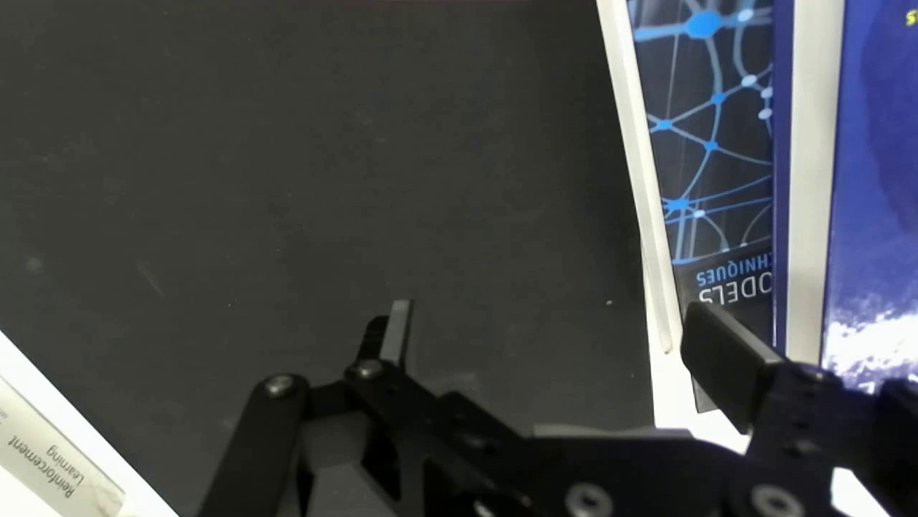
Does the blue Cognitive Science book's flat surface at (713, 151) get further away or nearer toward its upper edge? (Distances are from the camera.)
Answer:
Nearer
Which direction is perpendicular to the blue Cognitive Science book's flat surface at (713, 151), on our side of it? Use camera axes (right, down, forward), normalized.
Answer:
(0.01, 0.51, -0.86)
